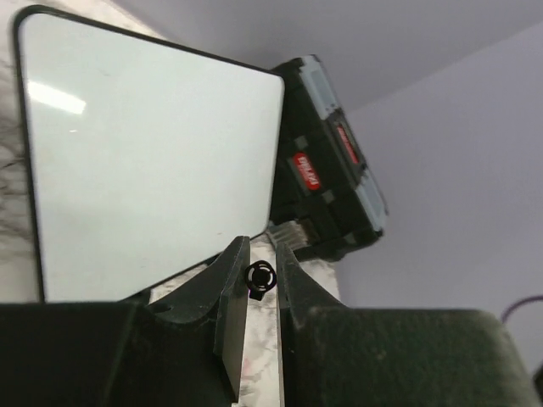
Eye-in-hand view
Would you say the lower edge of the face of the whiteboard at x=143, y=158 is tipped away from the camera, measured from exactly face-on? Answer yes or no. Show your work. Normal (right, down, forward): [0.85, 0.24, -0.46]
Result: Yes
